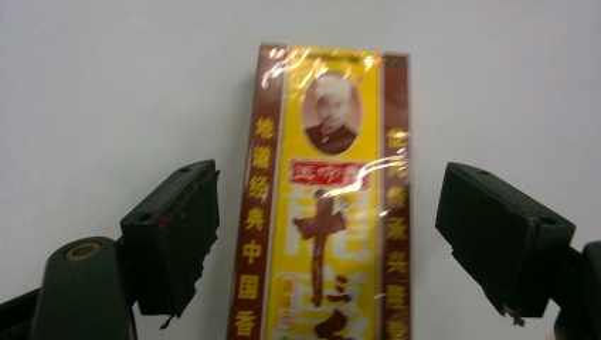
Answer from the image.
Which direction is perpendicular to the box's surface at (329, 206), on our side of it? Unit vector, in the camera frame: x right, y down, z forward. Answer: x=0.03, y=-0.25, z=-0.97
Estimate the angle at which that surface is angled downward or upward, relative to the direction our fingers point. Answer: upward by 32 degrees
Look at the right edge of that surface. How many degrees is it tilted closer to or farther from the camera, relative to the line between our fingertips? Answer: farther from the camera by 2 degrees
